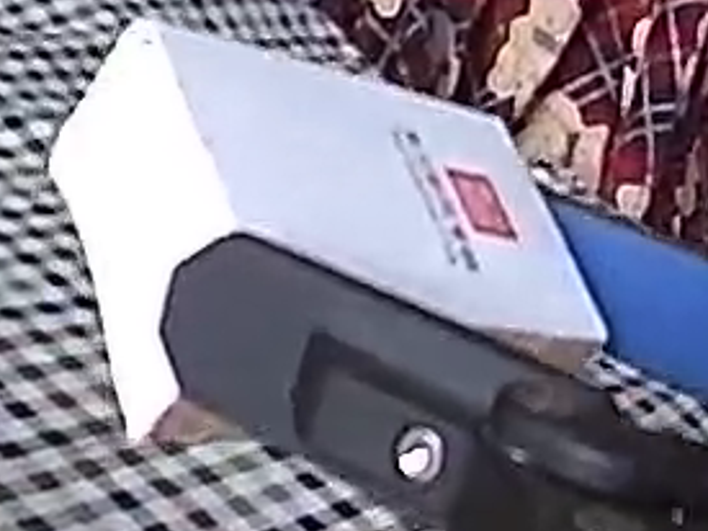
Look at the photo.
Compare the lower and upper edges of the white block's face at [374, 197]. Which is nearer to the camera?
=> the lower edge
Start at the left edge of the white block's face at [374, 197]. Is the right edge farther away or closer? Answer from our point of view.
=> farther away
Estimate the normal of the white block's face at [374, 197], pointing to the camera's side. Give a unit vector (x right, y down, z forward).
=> (0.65, -0.57, -0.50)
